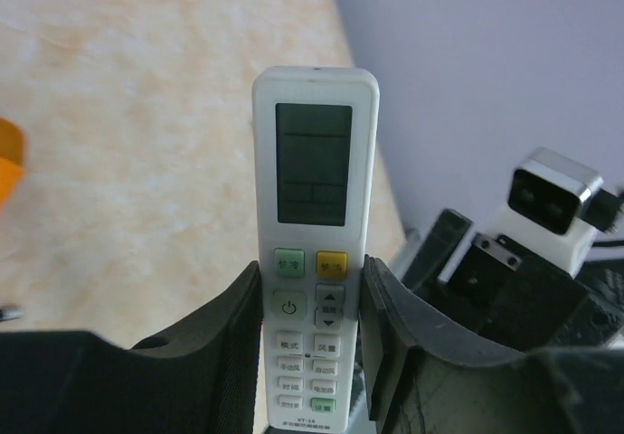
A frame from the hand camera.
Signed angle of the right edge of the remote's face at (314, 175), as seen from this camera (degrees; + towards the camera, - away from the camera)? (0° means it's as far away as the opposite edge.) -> 2
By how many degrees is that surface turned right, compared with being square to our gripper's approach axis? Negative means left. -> -2
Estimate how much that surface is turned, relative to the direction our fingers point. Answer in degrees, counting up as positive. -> 22
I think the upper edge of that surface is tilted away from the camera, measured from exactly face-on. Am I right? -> no
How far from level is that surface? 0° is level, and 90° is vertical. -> 64°
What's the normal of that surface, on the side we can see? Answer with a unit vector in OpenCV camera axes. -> (-0.04, 0.46, -0.89)
